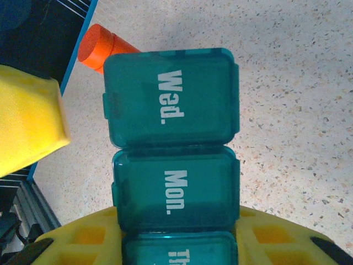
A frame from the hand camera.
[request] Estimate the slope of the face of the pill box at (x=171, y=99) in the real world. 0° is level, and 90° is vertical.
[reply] 44°
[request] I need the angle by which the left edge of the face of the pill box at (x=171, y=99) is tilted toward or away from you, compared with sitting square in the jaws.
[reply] 2° away
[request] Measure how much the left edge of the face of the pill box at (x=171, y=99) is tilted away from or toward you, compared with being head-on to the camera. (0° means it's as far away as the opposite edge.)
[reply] 4° away
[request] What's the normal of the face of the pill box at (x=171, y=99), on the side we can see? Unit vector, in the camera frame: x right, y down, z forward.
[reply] x=-0.05, y=0.12, z=-0.99
